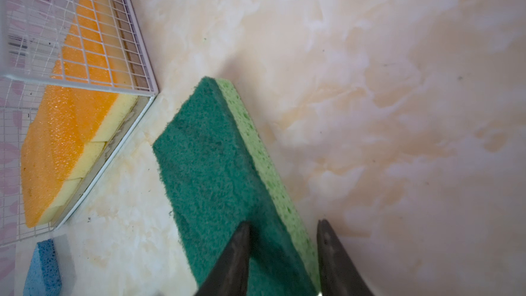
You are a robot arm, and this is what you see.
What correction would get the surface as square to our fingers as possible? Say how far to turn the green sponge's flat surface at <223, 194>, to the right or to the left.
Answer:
Turn it 34 degrees to the right
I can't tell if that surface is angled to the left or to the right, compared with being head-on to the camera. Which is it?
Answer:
To the left
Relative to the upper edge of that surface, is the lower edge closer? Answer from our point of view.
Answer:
No
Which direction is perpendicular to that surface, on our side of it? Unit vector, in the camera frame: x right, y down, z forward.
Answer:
(-0.59, 0.09, -0.81)
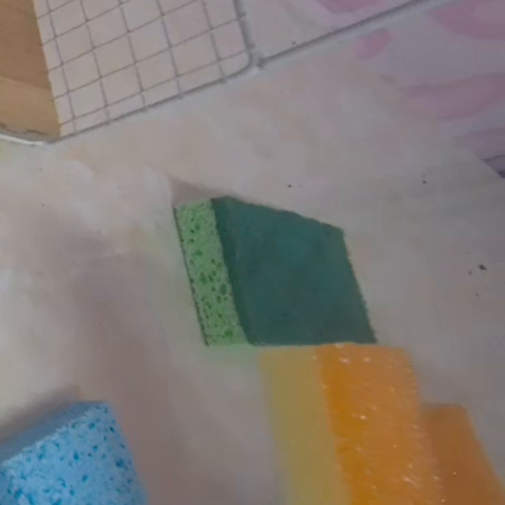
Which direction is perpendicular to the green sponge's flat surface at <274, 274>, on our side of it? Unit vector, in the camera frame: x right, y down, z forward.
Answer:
(0.90, -0.23, -0.37)
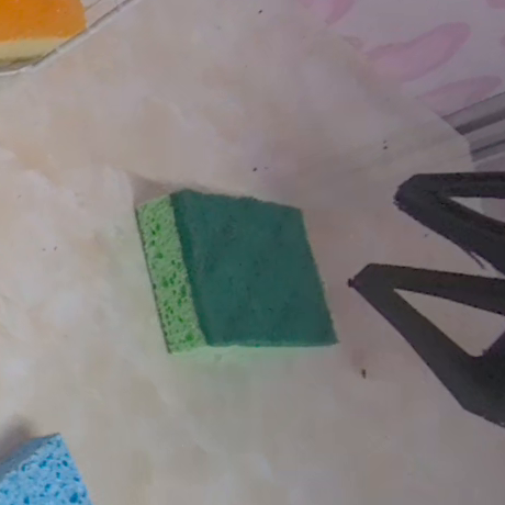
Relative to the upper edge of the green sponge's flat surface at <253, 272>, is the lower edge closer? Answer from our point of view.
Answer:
Yes
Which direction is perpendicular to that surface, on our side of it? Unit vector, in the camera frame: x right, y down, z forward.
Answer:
(0.88, -0.28, -0.37)
